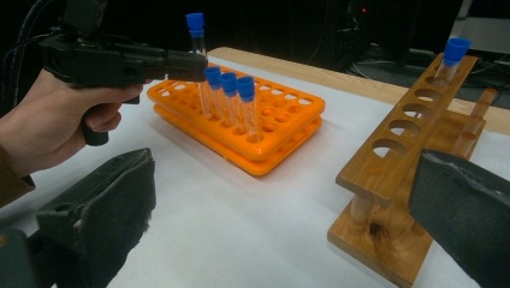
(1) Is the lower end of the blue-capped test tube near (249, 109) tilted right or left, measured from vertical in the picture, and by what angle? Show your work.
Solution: Ends: lower (254, 142); upper (244, 76)
Result: 9° right
